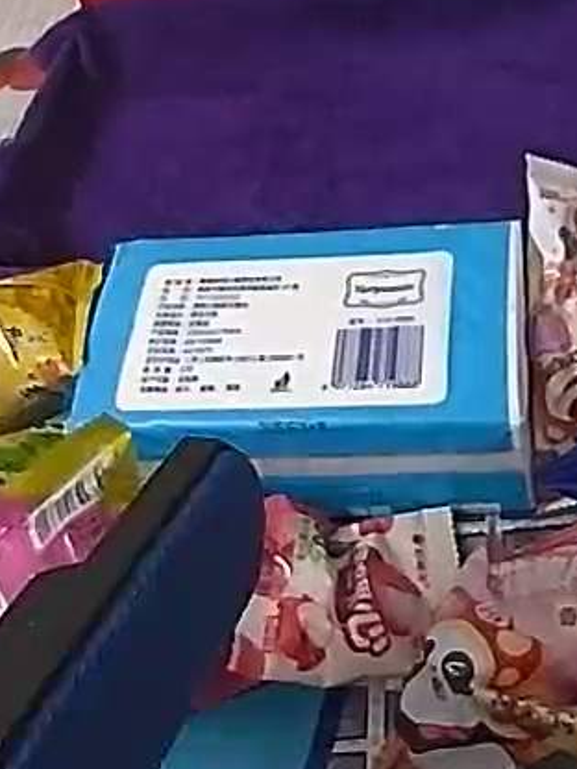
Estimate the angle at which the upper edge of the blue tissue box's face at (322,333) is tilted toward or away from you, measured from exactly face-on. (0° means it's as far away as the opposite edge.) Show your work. Normal (right, down, forward): (-0.25, -0.57, -0.78)
Result: Away by 38°.
